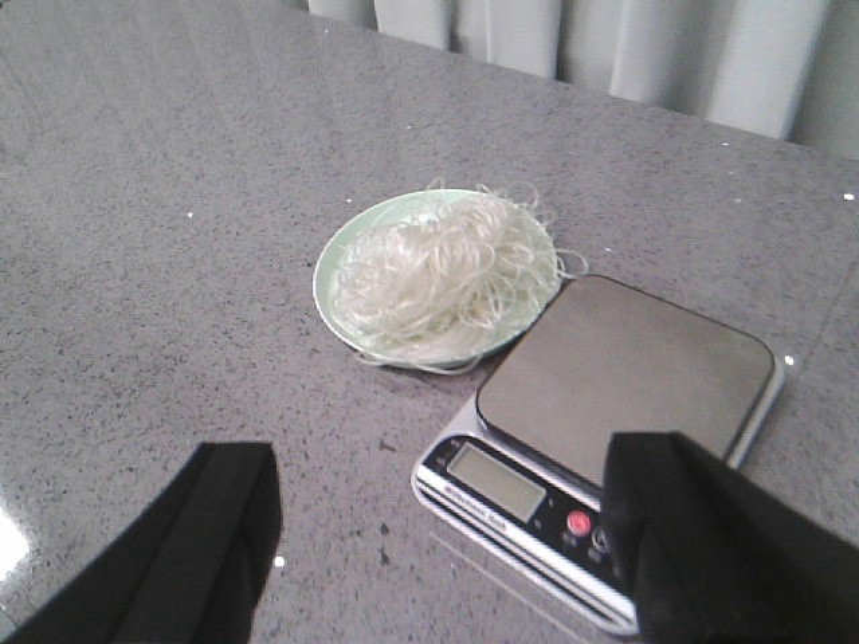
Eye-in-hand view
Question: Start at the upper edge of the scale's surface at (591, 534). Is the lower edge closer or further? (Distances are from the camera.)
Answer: Closer.

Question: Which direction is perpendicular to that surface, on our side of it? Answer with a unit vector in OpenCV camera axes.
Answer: x=-0.18, y=-0.57, z=-0.80

